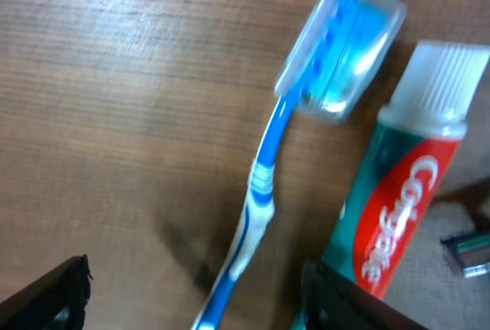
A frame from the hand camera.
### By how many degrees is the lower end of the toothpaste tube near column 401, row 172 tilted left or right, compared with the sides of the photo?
25 degrees left

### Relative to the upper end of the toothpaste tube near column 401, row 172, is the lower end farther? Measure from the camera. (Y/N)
Y

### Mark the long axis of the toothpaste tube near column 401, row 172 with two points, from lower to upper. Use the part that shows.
column 349, row 281 and column 462, row 44

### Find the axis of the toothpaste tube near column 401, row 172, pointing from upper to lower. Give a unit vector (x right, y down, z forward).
(-0.21, 0.90, 0.37)

